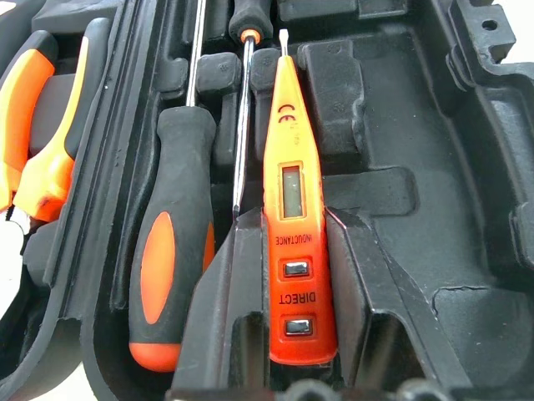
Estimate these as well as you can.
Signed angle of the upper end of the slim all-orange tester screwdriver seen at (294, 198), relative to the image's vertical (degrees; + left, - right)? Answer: 4
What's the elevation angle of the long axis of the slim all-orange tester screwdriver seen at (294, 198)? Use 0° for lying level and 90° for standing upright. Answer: 4°
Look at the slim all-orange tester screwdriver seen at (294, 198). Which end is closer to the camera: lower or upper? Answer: The lower end
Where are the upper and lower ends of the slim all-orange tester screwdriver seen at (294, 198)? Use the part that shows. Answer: (282, 30) and (306, 365)
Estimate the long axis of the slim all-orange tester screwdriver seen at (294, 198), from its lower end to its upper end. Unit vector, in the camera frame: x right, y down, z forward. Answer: x=-0.02, y=-0.87, z=0.49
